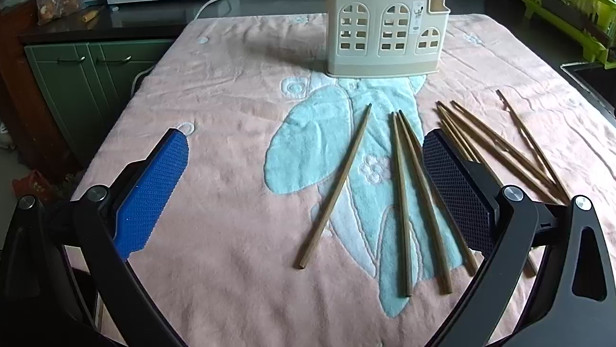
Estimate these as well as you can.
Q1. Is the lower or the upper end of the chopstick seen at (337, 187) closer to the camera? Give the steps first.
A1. Ends: upper (371, 104); lower (300, 268)
Axis, lower to upper (right, down, forward): (0.38, -0.74, 0.55)
Result: The lower end

